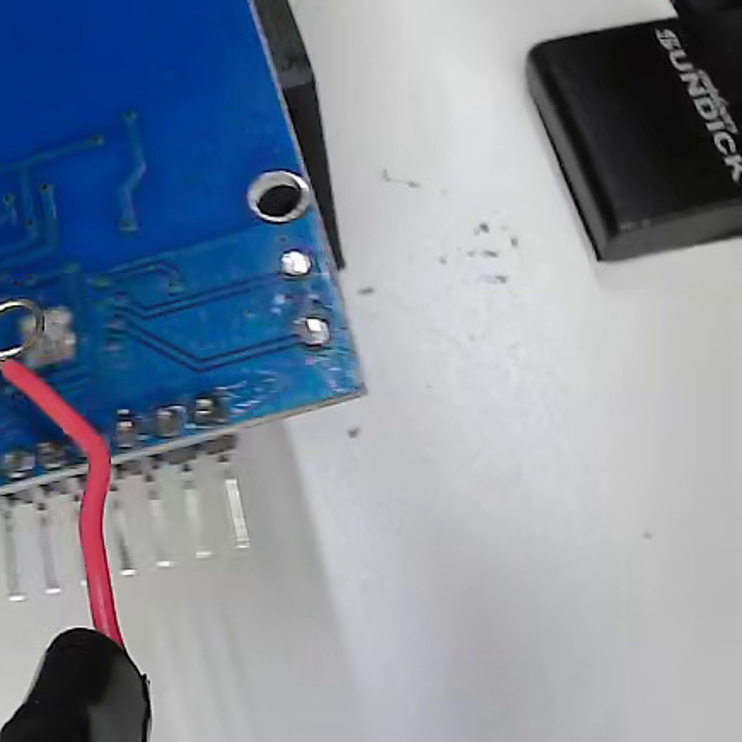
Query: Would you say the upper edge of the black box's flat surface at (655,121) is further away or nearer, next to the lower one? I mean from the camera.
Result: further away
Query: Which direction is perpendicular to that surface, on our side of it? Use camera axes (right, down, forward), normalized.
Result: [-0.07, -0.40, -0.91]
